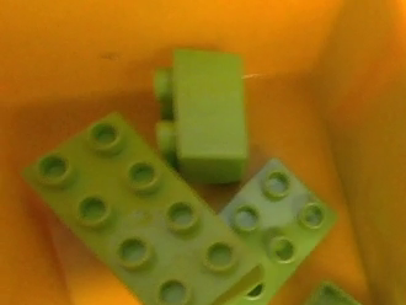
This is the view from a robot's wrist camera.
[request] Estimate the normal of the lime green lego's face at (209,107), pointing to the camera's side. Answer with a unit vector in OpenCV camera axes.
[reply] (0.06, -0.32, -0.95)
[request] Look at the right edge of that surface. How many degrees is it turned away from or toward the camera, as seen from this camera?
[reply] away from the camera by 5°
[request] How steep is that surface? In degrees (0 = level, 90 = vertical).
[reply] 3°
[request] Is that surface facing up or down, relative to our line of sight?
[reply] up
